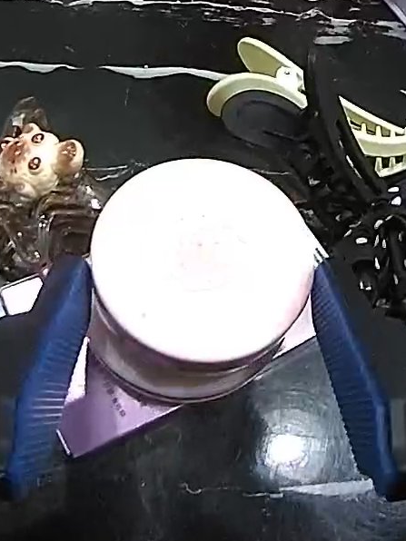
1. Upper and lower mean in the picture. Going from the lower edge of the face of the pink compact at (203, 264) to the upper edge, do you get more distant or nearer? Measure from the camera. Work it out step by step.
Normal (right, down, forward): [0.10, -0.46, -0.88]
Result: More distant
